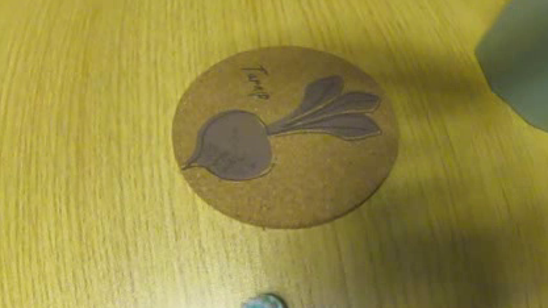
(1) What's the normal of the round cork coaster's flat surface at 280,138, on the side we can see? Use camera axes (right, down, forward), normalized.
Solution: (-0.02, -0.41, -0.91)
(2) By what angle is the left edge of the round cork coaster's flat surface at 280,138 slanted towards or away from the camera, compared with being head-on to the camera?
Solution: Away by 1 deg.
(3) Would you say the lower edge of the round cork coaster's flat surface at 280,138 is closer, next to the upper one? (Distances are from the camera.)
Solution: Yes.
